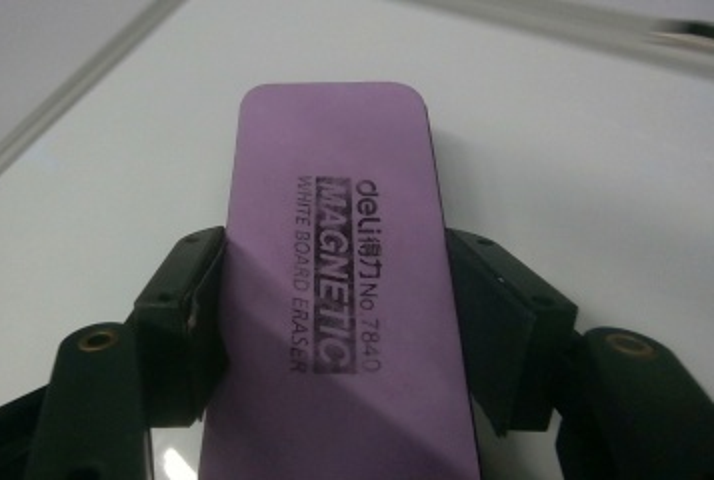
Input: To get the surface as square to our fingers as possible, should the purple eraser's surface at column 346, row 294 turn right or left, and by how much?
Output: Turn it right by 4°.
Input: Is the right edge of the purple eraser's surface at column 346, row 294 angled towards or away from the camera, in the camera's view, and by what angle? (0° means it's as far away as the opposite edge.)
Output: Away by 4°.
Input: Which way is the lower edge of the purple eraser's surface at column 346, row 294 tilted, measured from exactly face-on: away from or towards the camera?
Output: Towards.
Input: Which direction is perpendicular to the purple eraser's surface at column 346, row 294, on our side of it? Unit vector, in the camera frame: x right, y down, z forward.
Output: [0.09, -0.42, -0.90]
